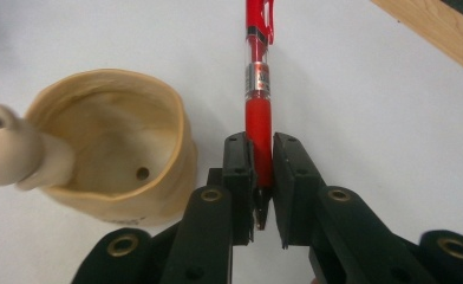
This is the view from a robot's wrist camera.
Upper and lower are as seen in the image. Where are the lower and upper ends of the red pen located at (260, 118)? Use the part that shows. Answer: (265, 228) and (253, 0)
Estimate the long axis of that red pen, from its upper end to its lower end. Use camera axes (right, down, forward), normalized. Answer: [0.03, 0.98, -0.19]
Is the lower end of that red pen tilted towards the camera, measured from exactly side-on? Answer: Yes.
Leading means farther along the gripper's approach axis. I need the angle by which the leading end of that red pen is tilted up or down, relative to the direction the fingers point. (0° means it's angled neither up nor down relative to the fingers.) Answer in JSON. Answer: {"direction": "up", "degrees": 61}
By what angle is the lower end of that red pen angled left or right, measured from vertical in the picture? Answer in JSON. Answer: {"direction": "right", "degrees": 3}
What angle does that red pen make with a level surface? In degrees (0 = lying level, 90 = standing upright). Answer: 14 degrees.
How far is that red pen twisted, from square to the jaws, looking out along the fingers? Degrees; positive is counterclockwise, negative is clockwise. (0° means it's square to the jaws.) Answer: 2
